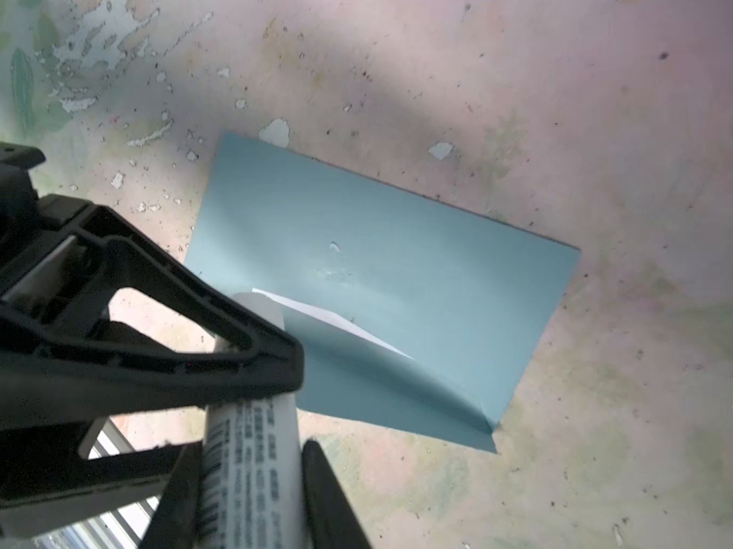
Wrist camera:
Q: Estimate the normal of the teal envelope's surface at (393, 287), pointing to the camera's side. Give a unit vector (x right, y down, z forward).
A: (0.03, 0.14, -0.99)
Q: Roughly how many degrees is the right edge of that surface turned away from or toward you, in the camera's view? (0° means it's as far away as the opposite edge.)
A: away by 5 degrees
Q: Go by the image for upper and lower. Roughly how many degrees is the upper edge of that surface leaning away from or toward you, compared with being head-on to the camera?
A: toward by 10 degrees
